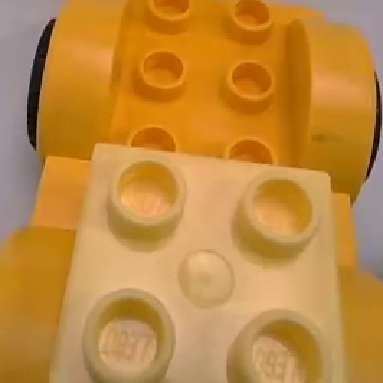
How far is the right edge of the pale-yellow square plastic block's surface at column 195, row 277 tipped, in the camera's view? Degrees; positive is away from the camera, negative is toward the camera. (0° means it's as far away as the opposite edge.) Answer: 8
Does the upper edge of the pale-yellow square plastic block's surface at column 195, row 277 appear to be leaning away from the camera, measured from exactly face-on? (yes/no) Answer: Yes
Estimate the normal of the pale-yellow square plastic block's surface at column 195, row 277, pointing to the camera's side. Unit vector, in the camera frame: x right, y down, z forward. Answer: x=0.12, y=-0.44, z=-0.89
